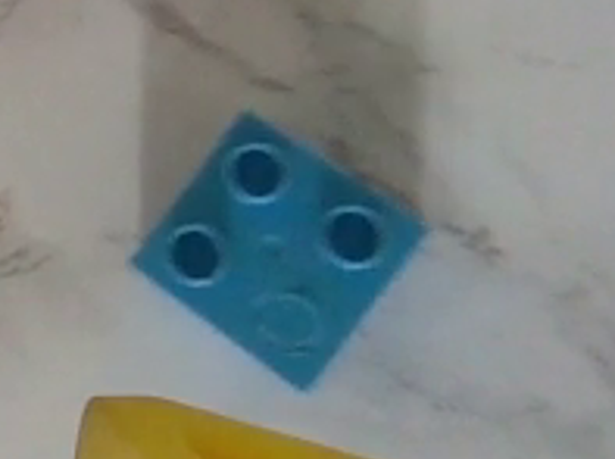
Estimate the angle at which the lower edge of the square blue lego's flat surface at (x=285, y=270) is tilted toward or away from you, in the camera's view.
3° toward.
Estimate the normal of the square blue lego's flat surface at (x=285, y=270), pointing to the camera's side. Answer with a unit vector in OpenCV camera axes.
(0.03, -0.09, -1.00)
